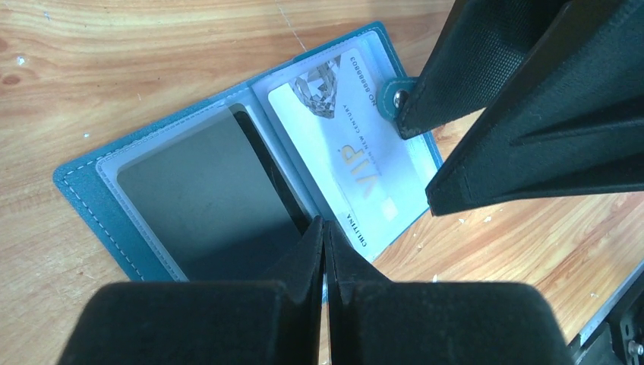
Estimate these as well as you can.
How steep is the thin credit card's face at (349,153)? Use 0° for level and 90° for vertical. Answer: 1°.
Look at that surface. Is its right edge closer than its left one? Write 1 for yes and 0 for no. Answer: 0
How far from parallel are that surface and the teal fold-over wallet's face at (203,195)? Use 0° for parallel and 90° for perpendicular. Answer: 2°.
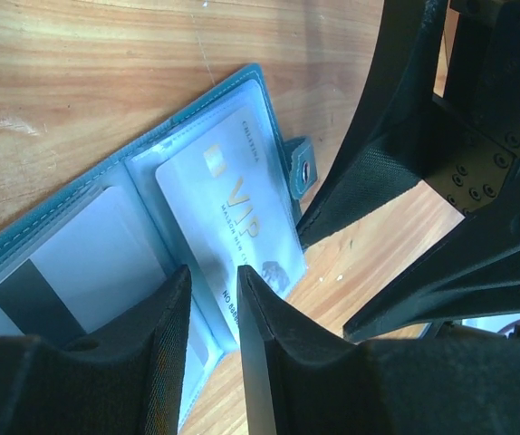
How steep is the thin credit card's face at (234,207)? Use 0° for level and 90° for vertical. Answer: 2°.
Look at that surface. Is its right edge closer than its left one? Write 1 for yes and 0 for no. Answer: 0
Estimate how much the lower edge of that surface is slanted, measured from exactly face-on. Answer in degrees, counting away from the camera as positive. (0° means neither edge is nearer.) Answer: 5
